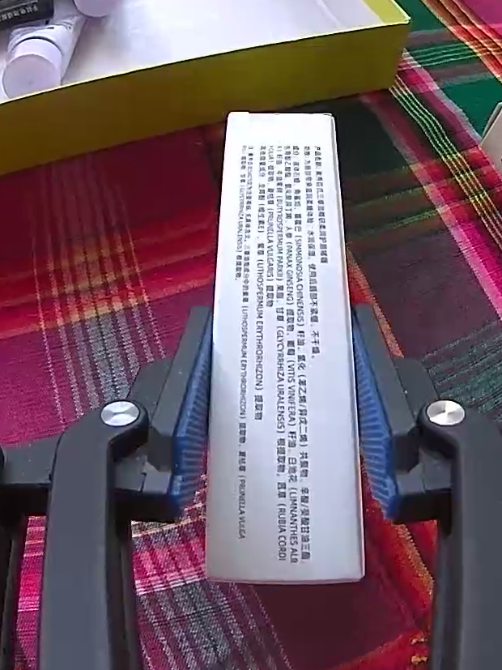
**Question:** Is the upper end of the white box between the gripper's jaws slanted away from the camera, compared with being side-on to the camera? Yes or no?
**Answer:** Yes.

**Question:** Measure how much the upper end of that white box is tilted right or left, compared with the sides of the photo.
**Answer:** 0°.

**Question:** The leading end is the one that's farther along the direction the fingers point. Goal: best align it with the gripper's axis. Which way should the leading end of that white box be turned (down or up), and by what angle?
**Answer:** Turn it down by 40°.

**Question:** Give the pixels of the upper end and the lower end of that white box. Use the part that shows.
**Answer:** <284, 112> and <282, 583>

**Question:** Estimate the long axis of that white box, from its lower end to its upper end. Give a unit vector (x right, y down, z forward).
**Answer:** [0.03, -0.95, 0.31]

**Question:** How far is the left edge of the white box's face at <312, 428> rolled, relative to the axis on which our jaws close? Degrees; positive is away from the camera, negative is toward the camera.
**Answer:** 1

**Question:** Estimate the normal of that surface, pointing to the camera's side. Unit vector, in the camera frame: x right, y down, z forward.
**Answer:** [-0.06, -0.30, -0.95]

